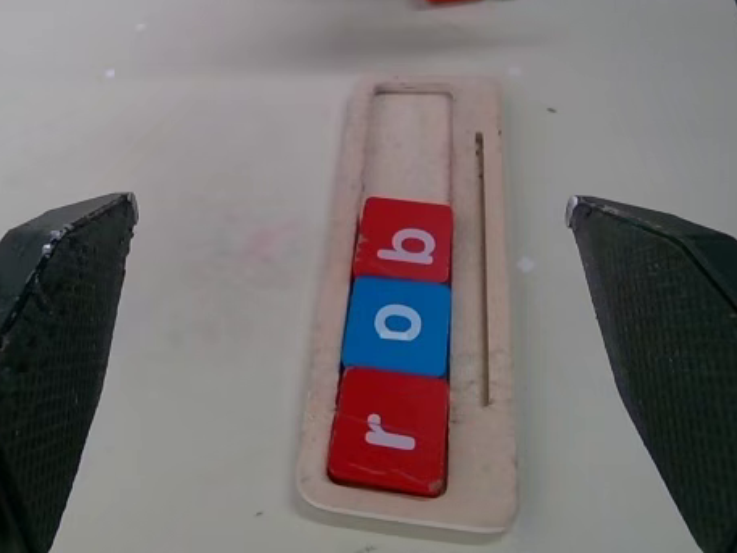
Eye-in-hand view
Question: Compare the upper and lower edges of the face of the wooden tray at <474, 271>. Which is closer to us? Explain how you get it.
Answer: Normal (right, down, forward): [0.02, -0.52, -0.86]
Result: lower

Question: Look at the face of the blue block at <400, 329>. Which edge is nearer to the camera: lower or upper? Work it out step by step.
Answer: Normal (right, down, forward): [-0.06, -0.51, -0.86]
Result: lower

